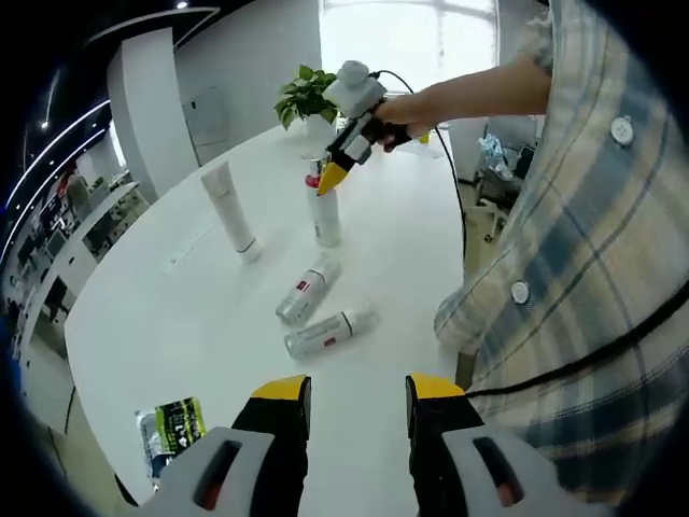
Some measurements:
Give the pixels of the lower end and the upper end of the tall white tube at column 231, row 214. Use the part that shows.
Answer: column 253, row 259 and column 212, row 168
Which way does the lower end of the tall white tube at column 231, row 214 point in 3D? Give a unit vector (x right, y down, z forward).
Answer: (0.11, 0.71, 0.69)
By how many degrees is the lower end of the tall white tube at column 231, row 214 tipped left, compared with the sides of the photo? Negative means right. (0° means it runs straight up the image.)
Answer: -24
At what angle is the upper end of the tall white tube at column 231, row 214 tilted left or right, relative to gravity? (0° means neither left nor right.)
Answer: left by 1 deg
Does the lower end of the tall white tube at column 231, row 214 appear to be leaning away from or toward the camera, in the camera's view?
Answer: away from the camera
